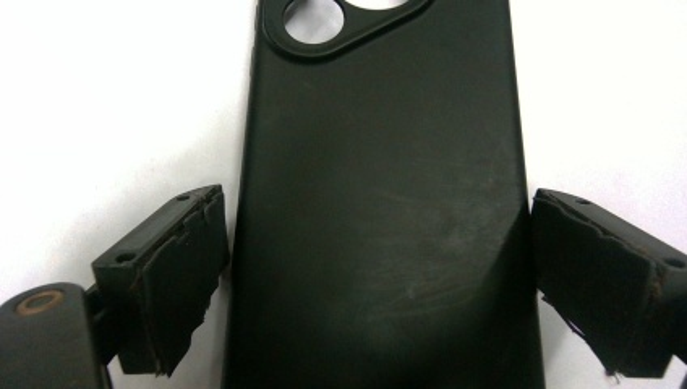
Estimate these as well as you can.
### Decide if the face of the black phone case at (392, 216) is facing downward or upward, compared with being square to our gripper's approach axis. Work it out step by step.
Normal (right, down, forward): (-0.03, -0.20, -0.98)
Fingers: (0.00, -0.30, 0.95)
Result: Up

